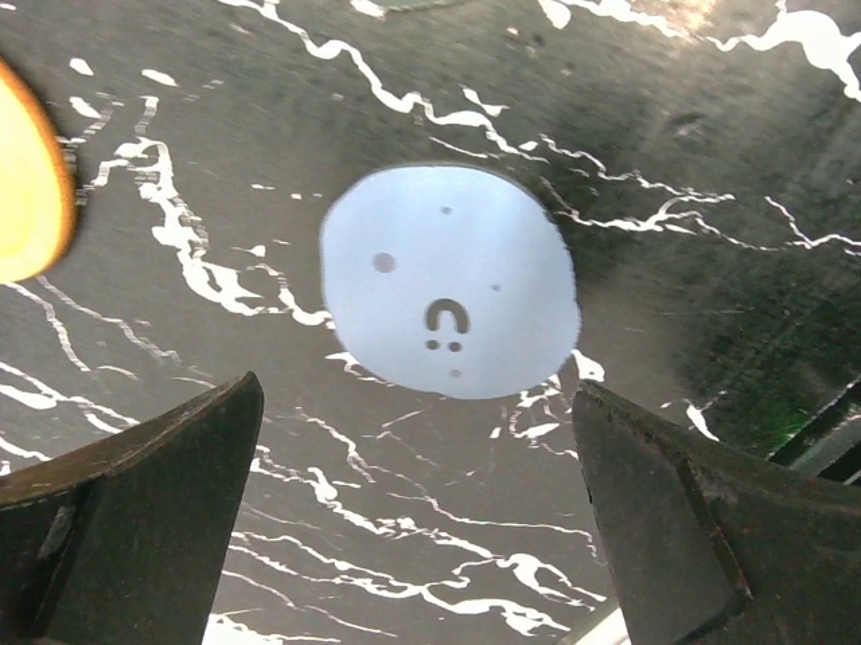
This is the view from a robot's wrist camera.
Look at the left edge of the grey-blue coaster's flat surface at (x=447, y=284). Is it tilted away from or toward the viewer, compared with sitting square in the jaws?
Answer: Away from the viewer
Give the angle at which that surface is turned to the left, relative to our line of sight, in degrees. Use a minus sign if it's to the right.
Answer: 7
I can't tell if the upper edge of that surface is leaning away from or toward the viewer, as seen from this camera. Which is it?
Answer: Toward the viewer
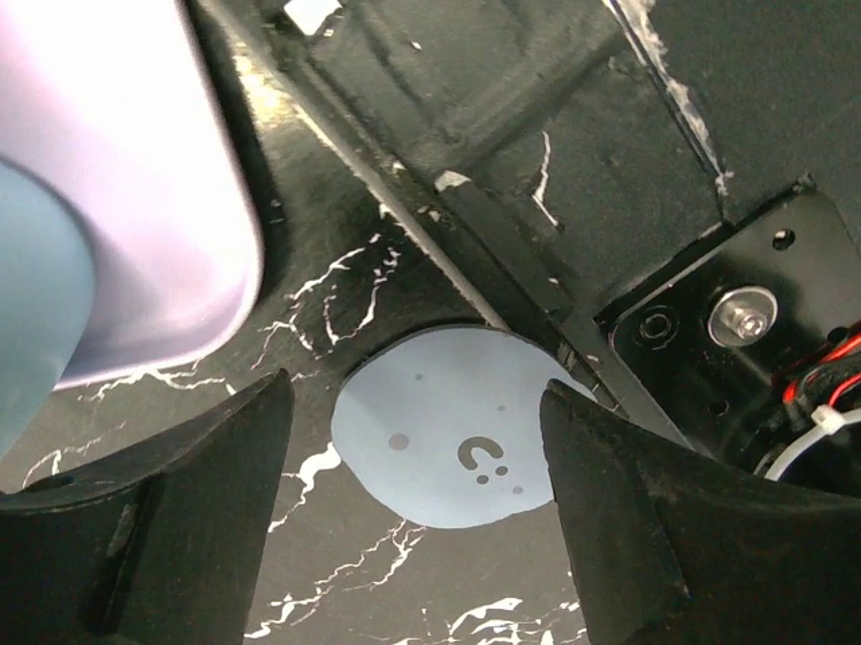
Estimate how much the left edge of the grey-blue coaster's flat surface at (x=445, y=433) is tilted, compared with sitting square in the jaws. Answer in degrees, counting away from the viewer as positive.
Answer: -1
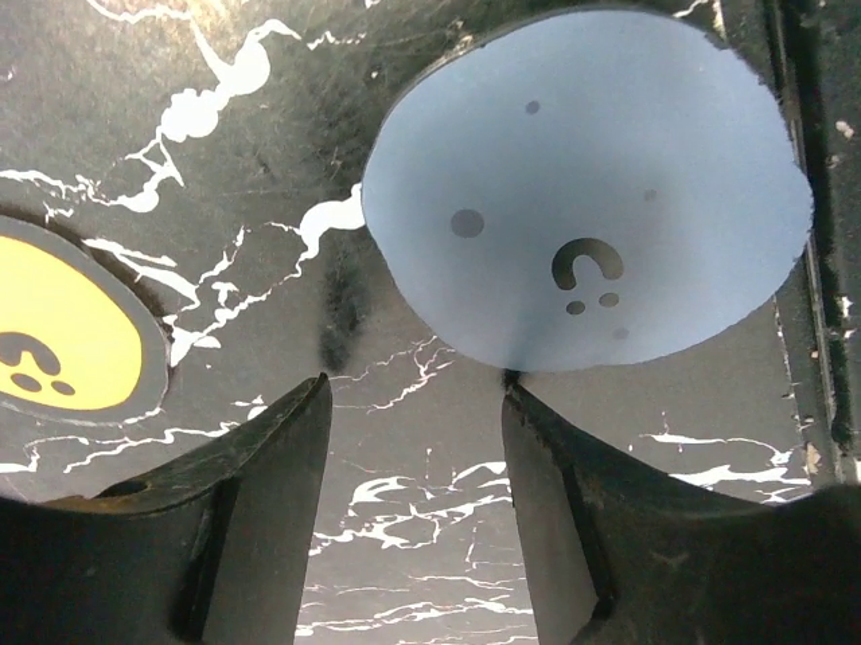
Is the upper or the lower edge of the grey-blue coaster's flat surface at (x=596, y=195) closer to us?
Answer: The upper edge
